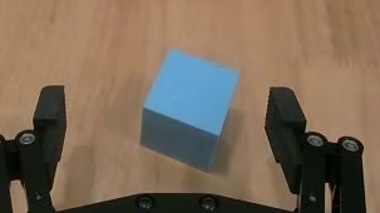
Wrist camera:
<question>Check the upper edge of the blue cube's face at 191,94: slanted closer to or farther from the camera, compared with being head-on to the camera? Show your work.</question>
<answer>Normal (right, down, forward): x=0.10, y=-0.49, z=-0.86
Result: Farther from the camera.</answer>
